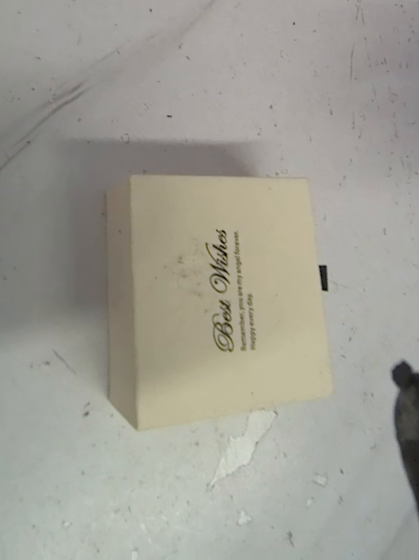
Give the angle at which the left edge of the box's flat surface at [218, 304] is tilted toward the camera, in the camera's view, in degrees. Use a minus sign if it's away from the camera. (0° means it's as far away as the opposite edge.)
25
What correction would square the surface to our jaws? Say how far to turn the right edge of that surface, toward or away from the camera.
Turn it 19° toward the camera
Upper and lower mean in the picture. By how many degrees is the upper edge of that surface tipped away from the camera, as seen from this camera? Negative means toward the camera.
-3
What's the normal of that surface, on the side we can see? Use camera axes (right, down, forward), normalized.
(0.40, 0.01, -0.91)
